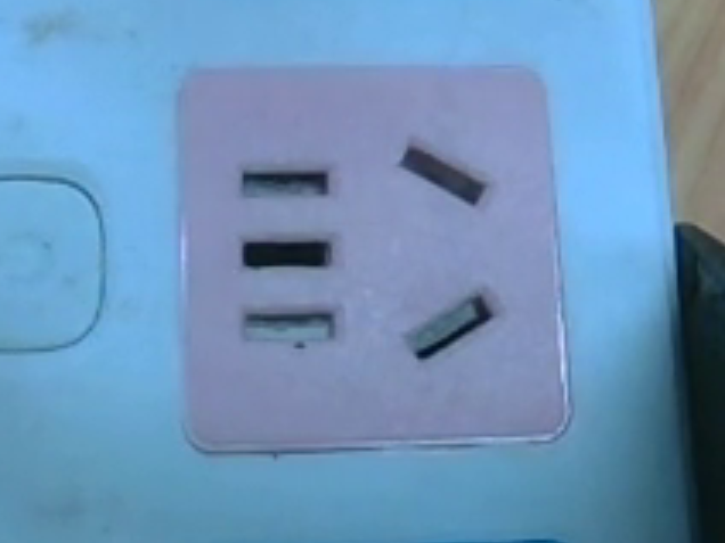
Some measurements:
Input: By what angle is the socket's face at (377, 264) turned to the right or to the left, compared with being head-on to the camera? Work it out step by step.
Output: Normal (right, down, forward): [0.13, -0.13, -0.98]
Result: 8° right.
